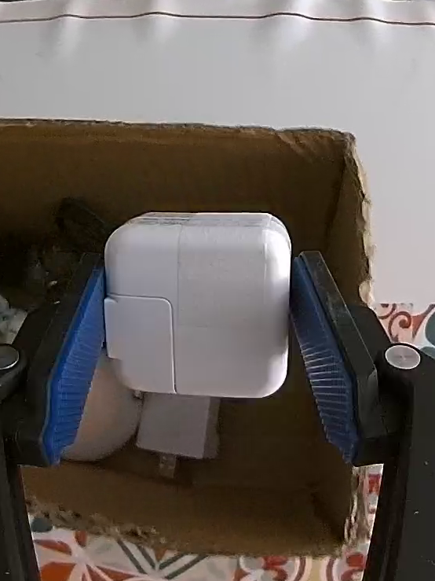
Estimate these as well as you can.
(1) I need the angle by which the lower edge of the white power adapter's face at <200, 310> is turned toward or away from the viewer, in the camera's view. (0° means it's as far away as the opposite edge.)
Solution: 8° away
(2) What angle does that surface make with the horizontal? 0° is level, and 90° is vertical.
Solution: 23°
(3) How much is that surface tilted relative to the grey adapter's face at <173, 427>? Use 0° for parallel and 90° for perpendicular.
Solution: 21°
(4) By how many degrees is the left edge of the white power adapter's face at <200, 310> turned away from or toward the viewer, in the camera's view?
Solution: 6° away
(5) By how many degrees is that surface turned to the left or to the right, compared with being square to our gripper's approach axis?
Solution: 7° left
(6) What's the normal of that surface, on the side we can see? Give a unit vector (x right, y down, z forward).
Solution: x=-0.08, y=0.10, z=-0.99
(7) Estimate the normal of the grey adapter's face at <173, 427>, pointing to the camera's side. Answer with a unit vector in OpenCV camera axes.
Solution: x=-0.11, y=-0.27, z=-0.96
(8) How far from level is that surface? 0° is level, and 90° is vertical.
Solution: 2°
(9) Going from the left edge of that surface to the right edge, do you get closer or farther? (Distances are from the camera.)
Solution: Closer
